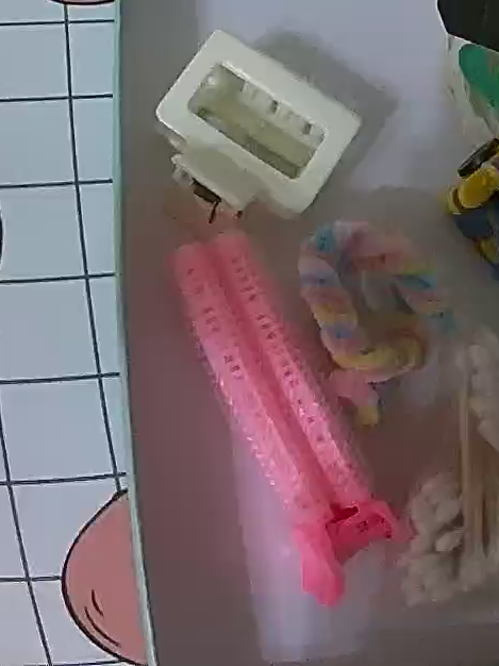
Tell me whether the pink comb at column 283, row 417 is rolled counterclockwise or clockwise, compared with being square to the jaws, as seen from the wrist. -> CCW
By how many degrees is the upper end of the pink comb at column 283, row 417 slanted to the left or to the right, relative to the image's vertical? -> 27° left
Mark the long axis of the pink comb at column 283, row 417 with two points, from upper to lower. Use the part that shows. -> column 199, row 238 and column 374, row 587
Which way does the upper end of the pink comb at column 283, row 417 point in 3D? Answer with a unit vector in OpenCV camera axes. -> x=-0.41, y=-0.91, z=0.02
